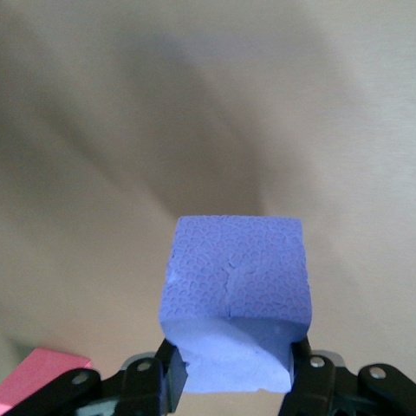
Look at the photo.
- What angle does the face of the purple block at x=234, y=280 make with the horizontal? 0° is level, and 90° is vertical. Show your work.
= Normal (right, down, forward): x=-0.08, y=-0.77, z=-0.63
Up: x=-0.30, y=0.37, z=-0.88
Result: 72 degrees
